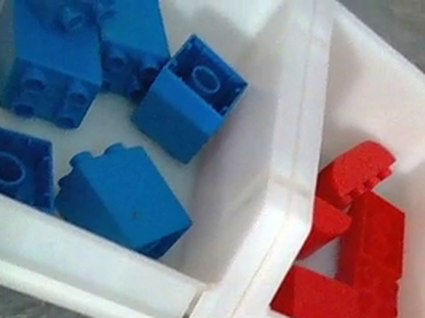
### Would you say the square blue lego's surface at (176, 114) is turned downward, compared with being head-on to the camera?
yes

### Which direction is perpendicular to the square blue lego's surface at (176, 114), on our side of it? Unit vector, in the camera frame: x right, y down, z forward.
(-0.41, 0.57, -0.71)

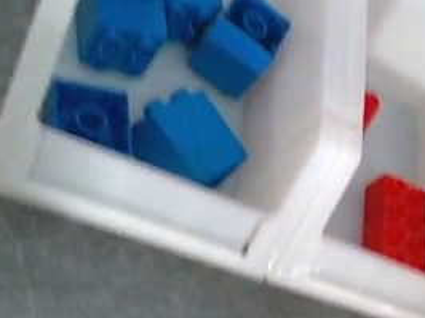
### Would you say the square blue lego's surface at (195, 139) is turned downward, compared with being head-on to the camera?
no

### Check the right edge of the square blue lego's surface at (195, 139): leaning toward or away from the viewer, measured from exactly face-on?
away

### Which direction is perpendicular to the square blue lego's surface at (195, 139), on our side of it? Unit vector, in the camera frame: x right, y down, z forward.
(0.43, -0.46, -0.78)

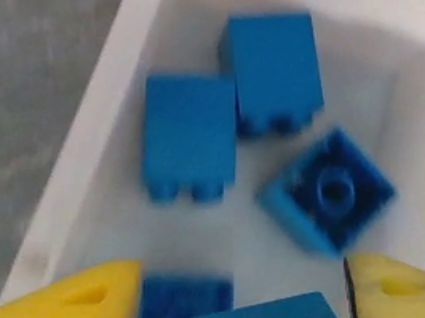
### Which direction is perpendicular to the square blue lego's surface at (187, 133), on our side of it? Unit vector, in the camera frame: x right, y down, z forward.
(0.11, -0.12, -0.99)

